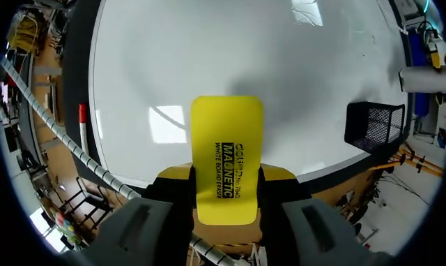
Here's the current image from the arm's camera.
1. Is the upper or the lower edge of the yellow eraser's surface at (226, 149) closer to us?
The upper edge.
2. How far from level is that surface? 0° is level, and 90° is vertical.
10°.
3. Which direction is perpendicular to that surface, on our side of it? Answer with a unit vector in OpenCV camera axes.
(-0.01, 0.11, -0.99)
